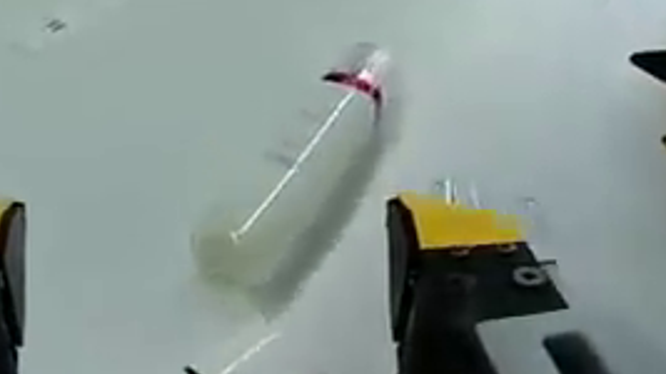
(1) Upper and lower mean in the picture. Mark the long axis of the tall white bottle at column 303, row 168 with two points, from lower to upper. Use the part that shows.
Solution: column 213, row 281 and column 384, row 50
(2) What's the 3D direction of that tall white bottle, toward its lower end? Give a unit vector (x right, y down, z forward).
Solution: [-0.45, 0.71, -0.55]
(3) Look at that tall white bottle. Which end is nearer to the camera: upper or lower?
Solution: Lower
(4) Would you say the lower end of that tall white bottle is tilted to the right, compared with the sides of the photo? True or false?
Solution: False
